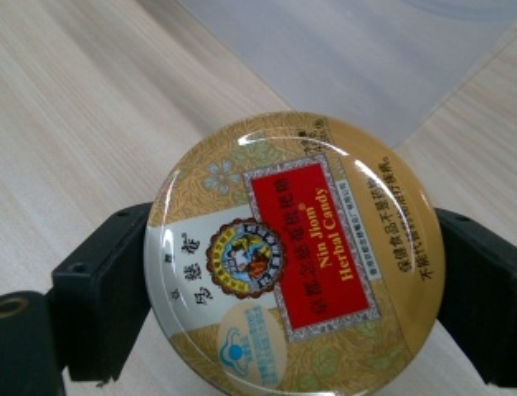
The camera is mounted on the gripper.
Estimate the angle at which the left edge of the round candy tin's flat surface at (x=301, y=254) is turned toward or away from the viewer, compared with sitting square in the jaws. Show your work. Normal (right, down, forward): x=0.02, y=-0.28, z=-0.96
Line between the fingertips: x=1.00, y=0.01, z=0.03
Result: 0 degrees.
